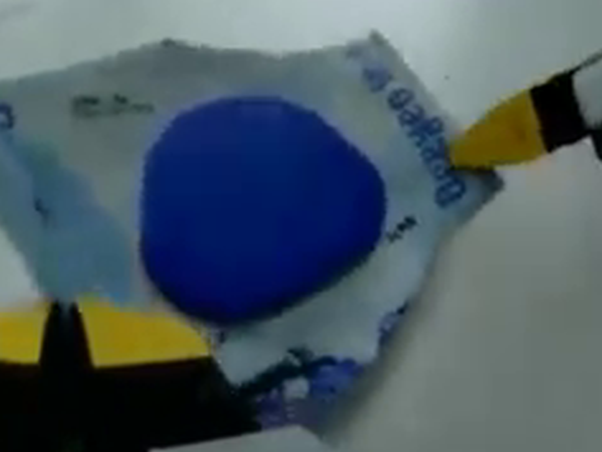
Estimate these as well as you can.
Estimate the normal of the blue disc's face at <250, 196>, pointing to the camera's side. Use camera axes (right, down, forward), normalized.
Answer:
(0.68, -0.28, -0.68)
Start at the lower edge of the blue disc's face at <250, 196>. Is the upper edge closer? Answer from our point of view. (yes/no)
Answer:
No
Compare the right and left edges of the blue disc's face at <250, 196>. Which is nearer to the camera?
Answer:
The left edge
